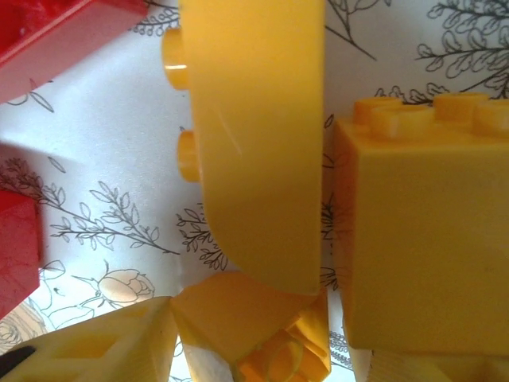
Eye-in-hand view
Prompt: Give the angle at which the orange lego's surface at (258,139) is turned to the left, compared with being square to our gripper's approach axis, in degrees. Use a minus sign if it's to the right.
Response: 7

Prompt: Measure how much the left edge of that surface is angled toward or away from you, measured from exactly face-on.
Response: away by 7°

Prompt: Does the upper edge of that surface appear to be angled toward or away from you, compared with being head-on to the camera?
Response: toward

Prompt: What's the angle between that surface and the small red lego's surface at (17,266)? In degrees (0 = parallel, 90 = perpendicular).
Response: 89°

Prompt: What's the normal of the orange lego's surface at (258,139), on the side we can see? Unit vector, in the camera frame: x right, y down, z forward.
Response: (-0.12, 0.37, -0.92)

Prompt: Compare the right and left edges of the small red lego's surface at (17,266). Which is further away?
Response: right

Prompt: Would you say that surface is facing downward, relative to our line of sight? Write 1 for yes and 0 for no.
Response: 1

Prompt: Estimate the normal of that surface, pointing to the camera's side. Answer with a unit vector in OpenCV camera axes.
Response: (0.97, 0.22, -0.02)

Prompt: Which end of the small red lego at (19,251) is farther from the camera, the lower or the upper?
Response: lower

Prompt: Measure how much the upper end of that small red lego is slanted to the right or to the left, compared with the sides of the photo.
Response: left by 1°

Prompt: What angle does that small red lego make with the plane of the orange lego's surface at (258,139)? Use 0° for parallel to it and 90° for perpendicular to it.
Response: 8°

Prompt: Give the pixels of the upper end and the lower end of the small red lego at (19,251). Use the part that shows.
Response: (18,191) and (19,314)

